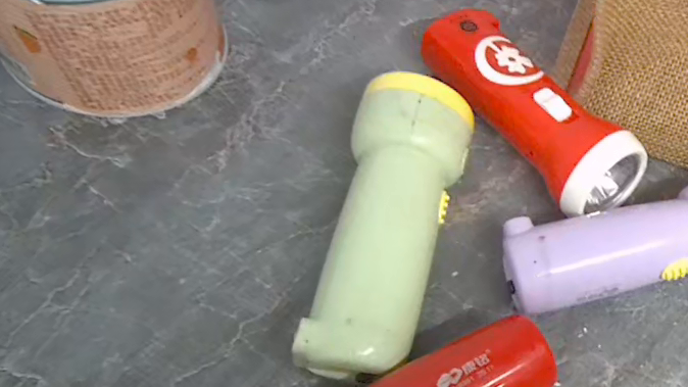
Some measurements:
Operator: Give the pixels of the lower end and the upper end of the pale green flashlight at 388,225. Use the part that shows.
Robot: 349,380 and 426,75
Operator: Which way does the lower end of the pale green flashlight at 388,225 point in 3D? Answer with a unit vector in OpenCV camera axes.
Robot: x=-0.25, y=0.87, z=-0.43
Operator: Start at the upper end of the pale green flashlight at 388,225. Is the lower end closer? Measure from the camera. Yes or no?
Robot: yes
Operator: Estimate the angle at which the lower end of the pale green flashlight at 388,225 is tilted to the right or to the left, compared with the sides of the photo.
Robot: left by 14°
